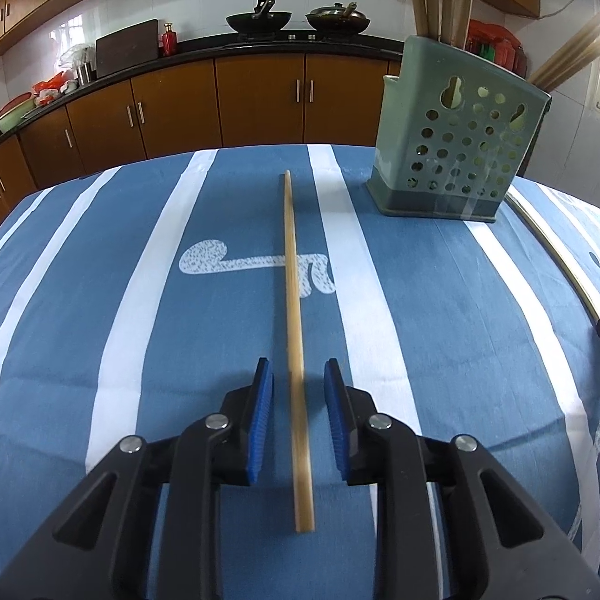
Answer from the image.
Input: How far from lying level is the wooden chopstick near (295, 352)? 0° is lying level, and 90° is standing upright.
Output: 0°
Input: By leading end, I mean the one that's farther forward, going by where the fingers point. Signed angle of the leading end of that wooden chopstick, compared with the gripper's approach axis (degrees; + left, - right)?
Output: 3
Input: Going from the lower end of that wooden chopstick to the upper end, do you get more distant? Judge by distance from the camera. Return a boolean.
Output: true
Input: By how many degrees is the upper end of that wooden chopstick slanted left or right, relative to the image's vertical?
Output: left by 3°
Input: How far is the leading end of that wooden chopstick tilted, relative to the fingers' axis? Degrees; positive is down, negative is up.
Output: -37
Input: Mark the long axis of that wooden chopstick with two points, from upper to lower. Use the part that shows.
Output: (286, 170) and (305, 532)
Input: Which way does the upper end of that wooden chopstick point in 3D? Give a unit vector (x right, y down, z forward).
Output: (-0.05, -0.79, 0.62)
